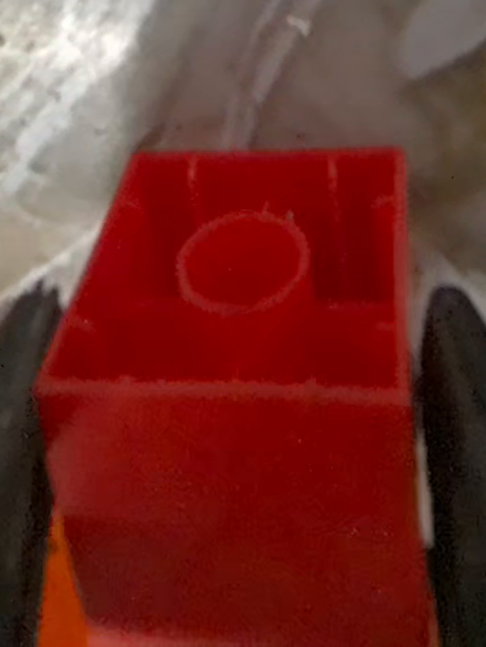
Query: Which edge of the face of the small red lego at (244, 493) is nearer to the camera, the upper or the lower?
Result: The upper edge.
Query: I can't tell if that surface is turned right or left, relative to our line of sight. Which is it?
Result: Left.
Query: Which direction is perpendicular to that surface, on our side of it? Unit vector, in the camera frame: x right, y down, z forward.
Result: [-0.14, 0.68, -0.72]
